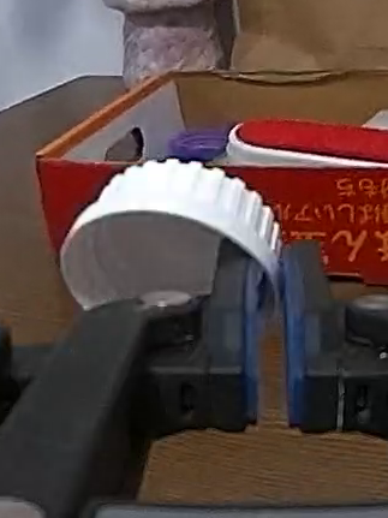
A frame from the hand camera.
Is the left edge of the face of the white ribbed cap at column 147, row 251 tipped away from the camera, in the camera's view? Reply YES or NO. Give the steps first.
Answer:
Normal (right, down, forward): x=-0.37, y=0.56, z=-0.74
Result: YES
